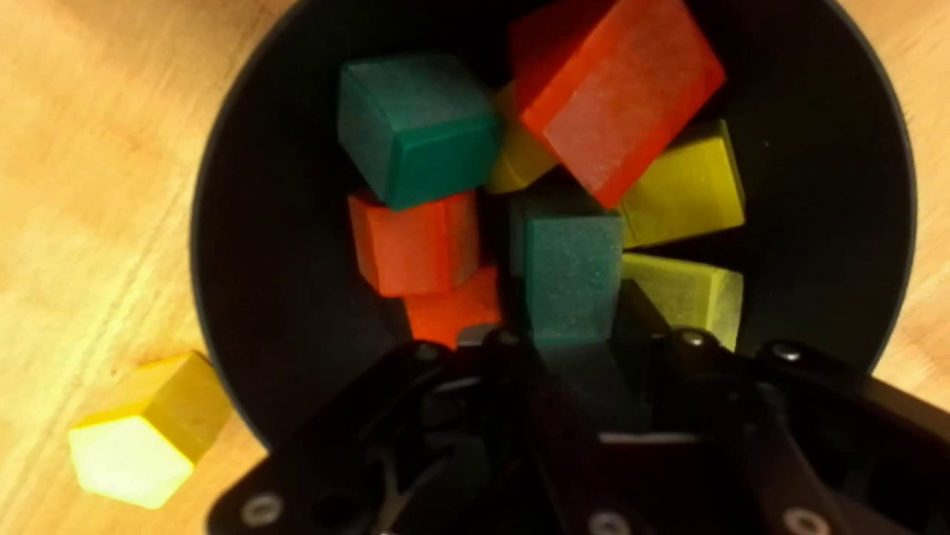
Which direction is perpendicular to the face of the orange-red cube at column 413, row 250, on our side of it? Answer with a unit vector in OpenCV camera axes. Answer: x=0.10, y=0.35, z=-0.93
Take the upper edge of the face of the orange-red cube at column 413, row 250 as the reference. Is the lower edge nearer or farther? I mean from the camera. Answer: farther
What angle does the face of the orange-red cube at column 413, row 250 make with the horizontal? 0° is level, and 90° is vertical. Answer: 6°
